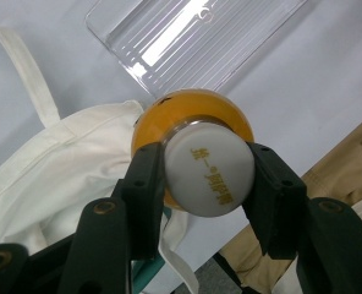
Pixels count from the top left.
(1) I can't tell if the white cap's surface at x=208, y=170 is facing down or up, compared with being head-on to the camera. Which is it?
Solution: Down.
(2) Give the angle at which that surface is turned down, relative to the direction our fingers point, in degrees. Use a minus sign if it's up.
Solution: -10
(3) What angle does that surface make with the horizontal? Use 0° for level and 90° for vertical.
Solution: 2 deg.
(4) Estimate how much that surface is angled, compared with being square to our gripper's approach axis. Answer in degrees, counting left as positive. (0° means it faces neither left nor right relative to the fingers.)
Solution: 0
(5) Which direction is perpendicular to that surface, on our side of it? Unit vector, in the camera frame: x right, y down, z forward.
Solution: [0.01, 0.13, -0.99]
